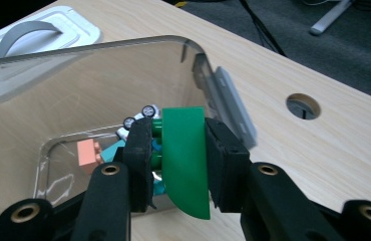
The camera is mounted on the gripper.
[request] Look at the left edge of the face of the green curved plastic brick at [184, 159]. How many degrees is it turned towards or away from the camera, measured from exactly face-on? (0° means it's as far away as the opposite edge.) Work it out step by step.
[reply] Normal (right, down, forward): x=0.01, y=-0.28, z=-0.96
Result: 1 deg towards
